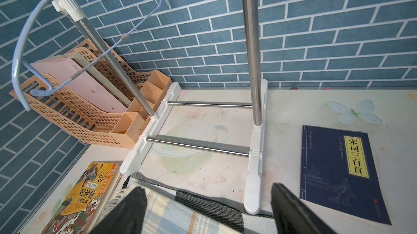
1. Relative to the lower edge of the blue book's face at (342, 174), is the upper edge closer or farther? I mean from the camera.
farther
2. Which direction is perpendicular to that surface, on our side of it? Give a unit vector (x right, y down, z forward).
(-0.27, -0.65, -0.71)
